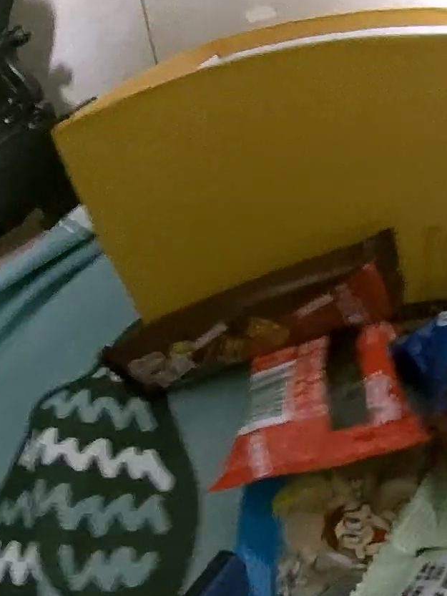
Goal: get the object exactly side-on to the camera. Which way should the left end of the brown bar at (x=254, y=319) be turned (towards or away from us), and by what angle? turn it 28 deg towards us
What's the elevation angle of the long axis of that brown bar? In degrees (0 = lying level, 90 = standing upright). 12 deg
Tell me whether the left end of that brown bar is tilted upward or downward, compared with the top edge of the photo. downward
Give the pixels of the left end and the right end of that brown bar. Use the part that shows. (x=110, y=379) and (x=405, y=273)
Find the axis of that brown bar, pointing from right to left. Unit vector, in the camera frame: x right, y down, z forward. x=-0.84, y=0.31, z=0.45
